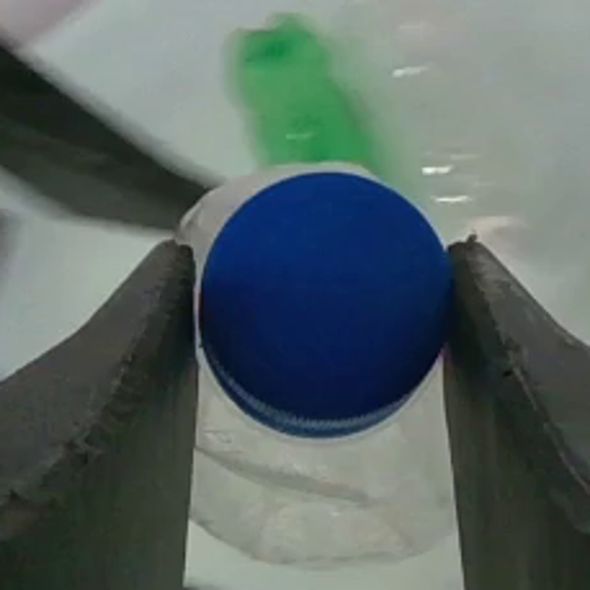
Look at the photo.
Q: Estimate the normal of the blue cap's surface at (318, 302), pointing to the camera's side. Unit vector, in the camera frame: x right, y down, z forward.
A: (-0.01, -0.24, -0.97)
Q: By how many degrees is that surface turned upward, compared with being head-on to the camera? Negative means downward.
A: 13
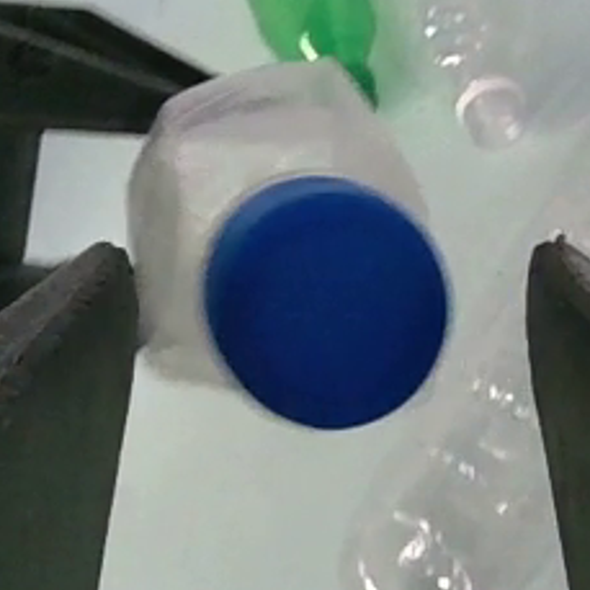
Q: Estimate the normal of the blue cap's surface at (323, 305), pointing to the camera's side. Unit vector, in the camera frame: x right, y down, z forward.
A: (0.22, 0.25, -0.94)
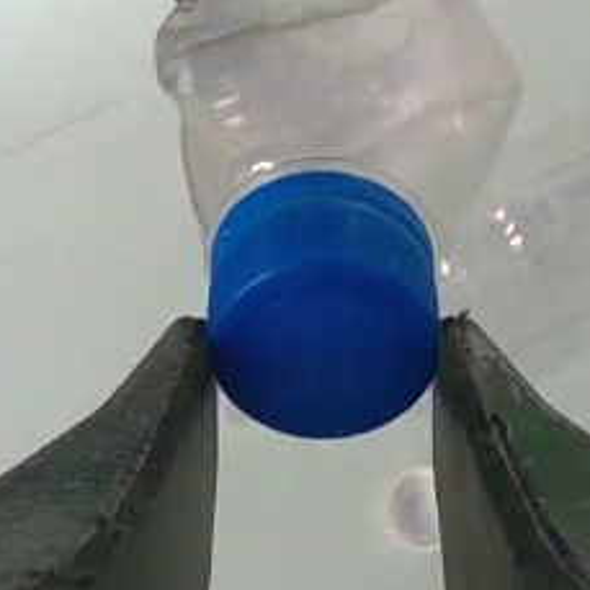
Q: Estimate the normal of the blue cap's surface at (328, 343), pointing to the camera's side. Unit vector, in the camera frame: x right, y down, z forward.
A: (0.02, 0.47, -0.88)
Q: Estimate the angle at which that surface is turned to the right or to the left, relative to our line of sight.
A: 3 degrees right.
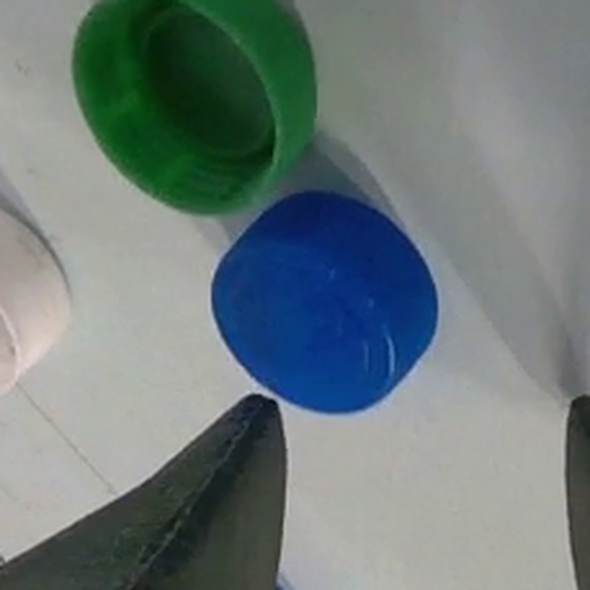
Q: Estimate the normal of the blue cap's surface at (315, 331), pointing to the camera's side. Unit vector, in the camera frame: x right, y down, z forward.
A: (-0.47, 0.44, -0.76)
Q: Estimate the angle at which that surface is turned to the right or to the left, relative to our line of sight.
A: 31 degrees left.
